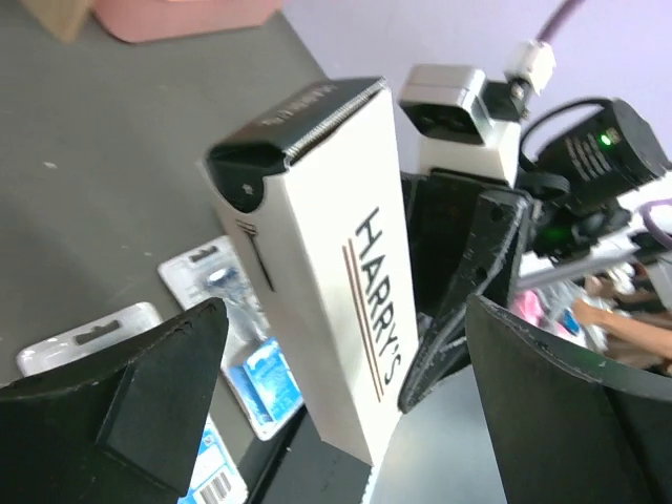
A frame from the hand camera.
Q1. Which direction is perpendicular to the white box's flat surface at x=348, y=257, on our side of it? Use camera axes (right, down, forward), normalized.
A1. (0.79, 0.26, -0.55)

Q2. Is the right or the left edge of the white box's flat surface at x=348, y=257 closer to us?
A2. left

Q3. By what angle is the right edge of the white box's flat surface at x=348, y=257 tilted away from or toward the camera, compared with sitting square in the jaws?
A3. 54 deg away

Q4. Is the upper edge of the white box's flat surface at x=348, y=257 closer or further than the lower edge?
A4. closer

